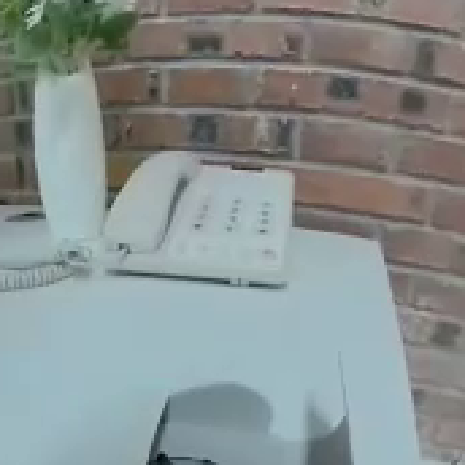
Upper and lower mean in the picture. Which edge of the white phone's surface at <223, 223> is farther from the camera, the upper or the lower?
the upper edge
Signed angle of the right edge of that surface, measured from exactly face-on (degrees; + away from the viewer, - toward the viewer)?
4
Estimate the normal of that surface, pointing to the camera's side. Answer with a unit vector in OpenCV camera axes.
x=0.05, y=-0.85, z=-0.52
